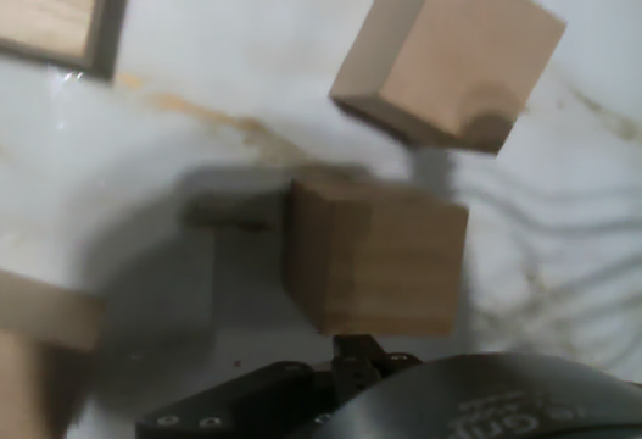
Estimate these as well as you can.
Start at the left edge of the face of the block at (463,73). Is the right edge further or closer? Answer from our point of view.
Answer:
Further
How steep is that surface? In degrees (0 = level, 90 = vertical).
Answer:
2 deg
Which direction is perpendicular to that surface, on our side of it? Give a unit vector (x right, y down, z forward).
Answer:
x=0.29, y=0.25, z=-0.92
